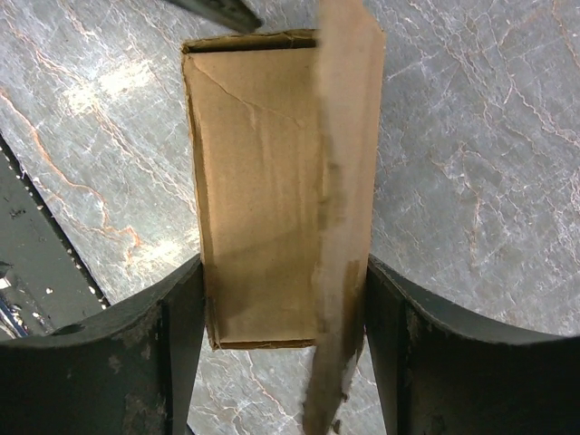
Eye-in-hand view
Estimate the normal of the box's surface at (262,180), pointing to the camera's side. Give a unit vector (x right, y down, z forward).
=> [0.07, 0.28, -0.96]
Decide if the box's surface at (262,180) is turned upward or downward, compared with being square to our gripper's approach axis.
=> up
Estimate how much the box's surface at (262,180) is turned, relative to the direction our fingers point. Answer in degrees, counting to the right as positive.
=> 4
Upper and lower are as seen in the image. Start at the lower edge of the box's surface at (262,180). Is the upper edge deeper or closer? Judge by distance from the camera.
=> closer
